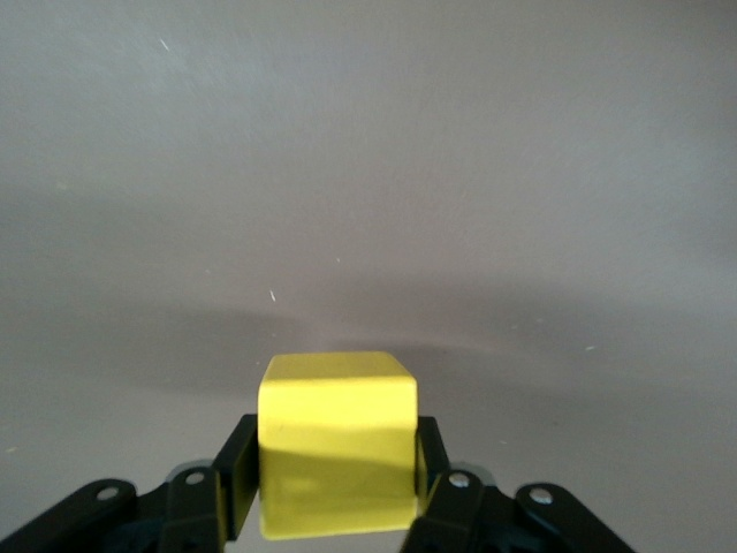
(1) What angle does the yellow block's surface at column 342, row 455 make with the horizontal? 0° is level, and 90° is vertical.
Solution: 16°
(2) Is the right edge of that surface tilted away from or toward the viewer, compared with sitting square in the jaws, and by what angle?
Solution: away from the viewer by 5°
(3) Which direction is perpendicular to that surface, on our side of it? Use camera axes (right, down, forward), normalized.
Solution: [0.09, -0.06, -0.99]
